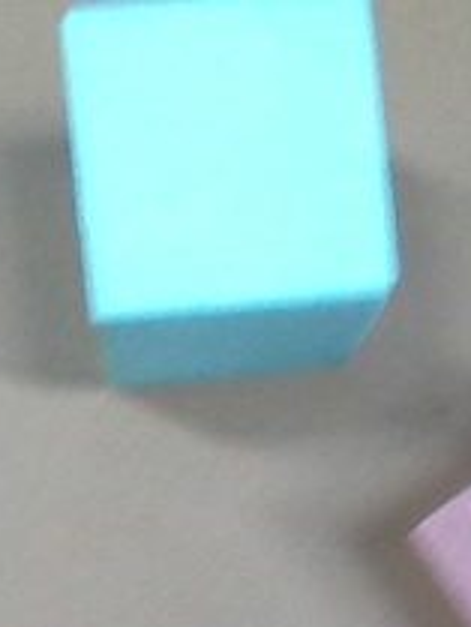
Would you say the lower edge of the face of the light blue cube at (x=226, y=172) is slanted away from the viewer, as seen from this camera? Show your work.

Normal (right, down, forward): [0.05, -0.27, -0.96]
Result: No.

